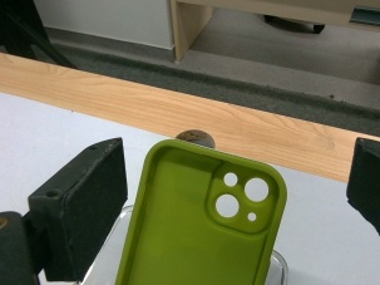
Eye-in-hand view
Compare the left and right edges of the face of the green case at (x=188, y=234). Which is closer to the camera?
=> The right edge.
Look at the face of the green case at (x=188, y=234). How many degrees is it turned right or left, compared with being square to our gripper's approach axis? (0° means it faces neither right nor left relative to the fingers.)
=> 9° left.
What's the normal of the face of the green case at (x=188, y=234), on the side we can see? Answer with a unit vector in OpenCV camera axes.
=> x=-0.22, y=0.00, z=-0.98
